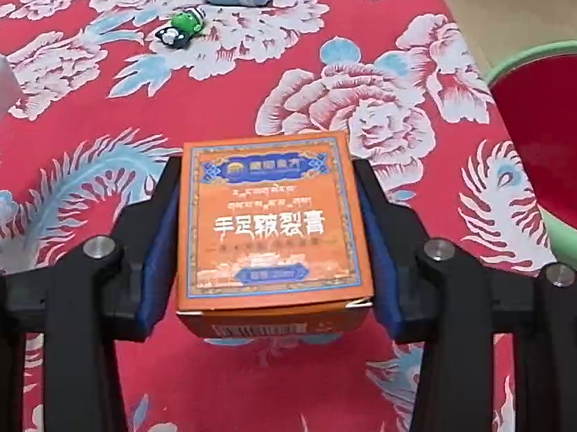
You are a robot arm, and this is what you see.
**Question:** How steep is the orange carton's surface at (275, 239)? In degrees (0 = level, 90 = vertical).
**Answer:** 7 degrees

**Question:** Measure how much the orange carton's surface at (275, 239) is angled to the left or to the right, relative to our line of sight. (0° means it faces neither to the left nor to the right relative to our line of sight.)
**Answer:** 3 degrees left

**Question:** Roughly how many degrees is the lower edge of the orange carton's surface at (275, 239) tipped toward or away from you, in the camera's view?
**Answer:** 23 degrees toward

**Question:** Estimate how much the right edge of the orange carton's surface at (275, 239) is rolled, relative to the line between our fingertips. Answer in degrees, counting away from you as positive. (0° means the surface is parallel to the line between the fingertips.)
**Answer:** -4

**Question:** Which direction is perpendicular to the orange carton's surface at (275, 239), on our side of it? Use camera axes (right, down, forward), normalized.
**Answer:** (-0.02, -0.44, -0.90)

